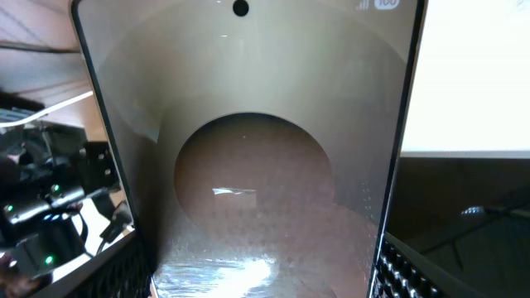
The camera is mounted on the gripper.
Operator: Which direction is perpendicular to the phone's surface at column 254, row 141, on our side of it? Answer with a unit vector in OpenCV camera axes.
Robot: x=-0.01, y=0.37, z=-0.93
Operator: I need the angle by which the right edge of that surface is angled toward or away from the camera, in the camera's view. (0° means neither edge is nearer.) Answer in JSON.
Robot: {"direction": "toward", "degrees": 3}
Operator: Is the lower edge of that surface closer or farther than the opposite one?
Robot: Farther
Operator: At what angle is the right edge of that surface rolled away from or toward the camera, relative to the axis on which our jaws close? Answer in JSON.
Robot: {"direction": "none", "degrees": 0}
